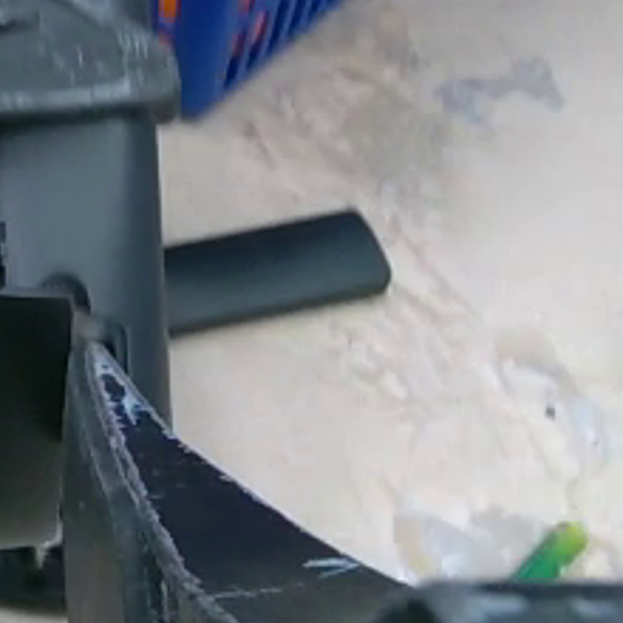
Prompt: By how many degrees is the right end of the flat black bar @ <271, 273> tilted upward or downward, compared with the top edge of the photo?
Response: 14 degrees up

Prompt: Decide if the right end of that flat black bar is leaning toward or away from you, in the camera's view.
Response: away

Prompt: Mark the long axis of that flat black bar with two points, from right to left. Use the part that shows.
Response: <384, 245> and <163, 300>

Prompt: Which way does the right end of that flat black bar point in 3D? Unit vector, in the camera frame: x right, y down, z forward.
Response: [0.91, -0.25, 0.34]

